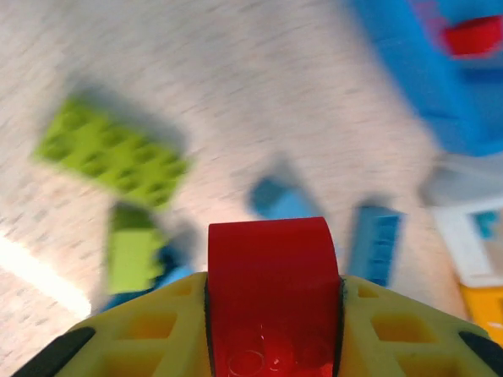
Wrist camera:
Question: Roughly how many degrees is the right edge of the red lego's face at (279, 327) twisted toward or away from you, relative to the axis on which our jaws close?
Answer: 7° away

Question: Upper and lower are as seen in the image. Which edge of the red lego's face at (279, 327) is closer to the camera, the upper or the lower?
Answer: upper

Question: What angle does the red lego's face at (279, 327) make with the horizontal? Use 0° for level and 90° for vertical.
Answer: 25°

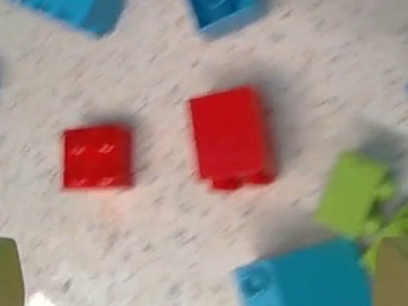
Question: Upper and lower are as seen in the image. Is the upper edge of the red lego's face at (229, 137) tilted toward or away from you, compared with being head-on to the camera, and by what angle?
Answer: 6° away

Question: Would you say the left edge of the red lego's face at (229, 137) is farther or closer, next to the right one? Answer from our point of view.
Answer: farther

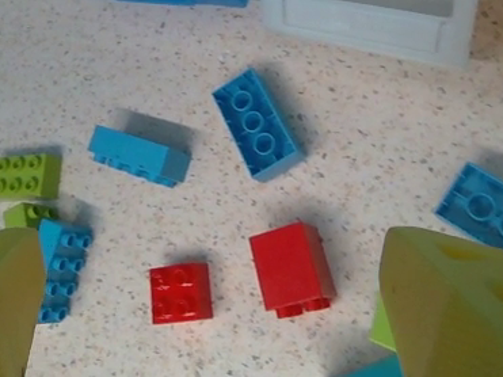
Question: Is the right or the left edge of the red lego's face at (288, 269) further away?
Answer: left

